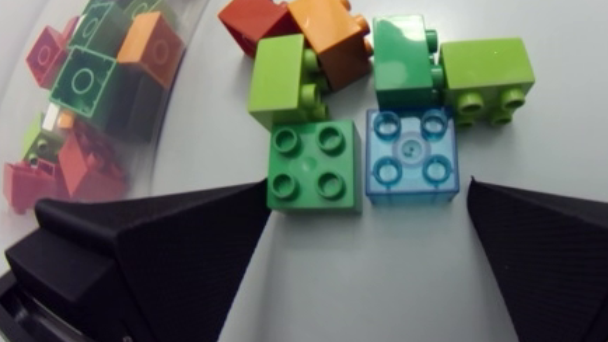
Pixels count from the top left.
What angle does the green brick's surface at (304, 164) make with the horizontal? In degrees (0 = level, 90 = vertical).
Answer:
1 degree
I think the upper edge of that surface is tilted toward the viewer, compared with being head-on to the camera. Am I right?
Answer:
no
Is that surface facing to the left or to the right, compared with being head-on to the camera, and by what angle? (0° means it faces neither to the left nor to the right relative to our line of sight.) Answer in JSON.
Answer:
{"direction": "left", "degrees": 17}
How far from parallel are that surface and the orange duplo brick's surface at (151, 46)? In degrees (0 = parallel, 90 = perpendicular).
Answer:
85 degrees
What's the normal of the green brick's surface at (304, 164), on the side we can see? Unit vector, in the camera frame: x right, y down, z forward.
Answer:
x=-0.29, y=-0.22, z=-0.93
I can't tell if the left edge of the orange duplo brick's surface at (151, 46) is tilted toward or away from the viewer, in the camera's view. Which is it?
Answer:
toward
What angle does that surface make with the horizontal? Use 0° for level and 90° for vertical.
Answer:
85 degrees
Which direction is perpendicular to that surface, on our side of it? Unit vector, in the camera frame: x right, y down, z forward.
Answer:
x=0.97, y=0.07, z=-0.23
